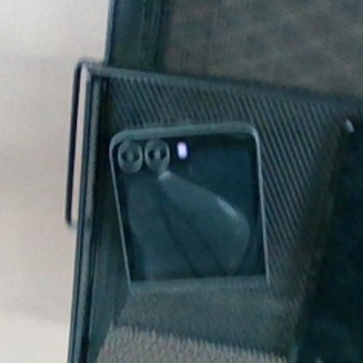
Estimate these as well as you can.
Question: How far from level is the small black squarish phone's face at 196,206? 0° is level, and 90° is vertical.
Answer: 1°

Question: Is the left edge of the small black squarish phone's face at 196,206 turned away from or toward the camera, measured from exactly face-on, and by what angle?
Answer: 6° away from the camera

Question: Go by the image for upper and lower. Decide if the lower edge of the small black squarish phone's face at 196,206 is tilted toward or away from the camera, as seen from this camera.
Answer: away from the camera

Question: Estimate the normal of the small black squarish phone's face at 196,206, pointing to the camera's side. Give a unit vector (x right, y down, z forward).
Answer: x=-0.12, y=0.33, z=-0.94

